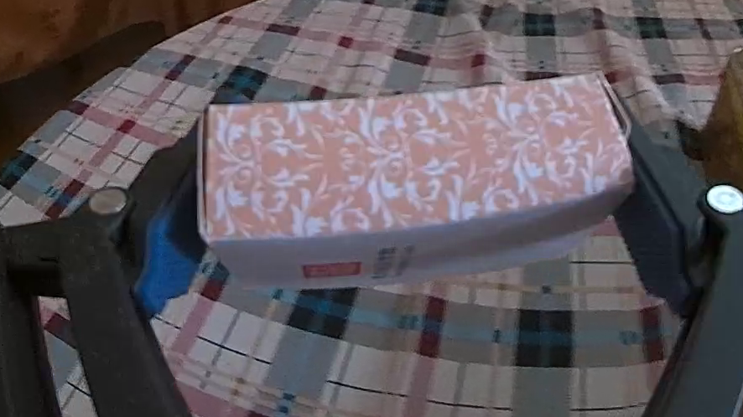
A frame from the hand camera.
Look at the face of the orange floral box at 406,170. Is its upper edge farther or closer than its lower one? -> farther
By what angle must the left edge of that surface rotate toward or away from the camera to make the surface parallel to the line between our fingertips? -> turn it 6 degrees away from the camera
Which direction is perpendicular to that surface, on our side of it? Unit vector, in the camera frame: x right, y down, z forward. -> [0.05, -0.26, -0.96]
